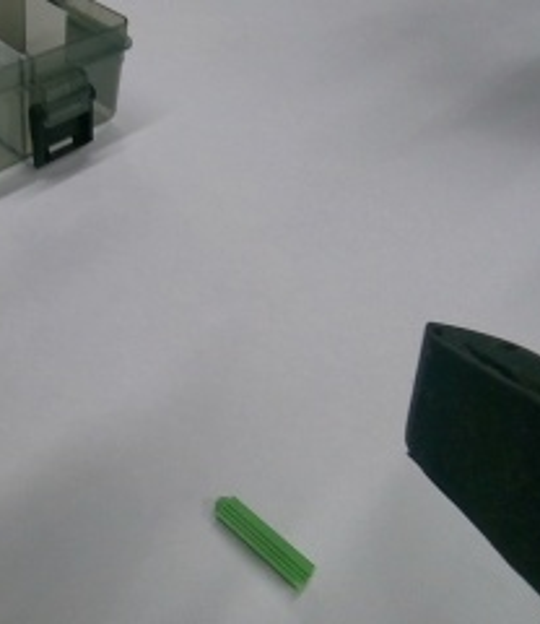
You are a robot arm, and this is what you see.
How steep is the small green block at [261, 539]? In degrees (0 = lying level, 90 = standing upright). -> 2 degrees
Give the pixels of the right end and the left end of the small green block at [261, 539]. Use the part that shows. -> [308, 581] and [218, 500]
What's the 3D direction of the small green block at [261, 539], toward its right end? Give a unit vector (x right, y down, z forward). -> [0.80, 0.58, -0.19]
